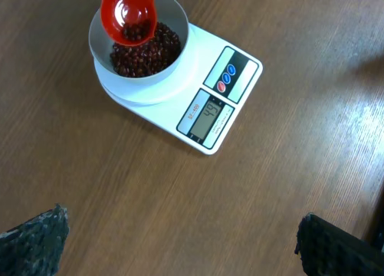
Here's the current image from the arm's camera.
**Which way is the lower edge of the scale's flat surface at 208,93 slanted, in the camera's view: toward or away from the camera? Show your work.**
Normal (right, down, forward): [0.06, -0.14, -0.99]
Result: toward

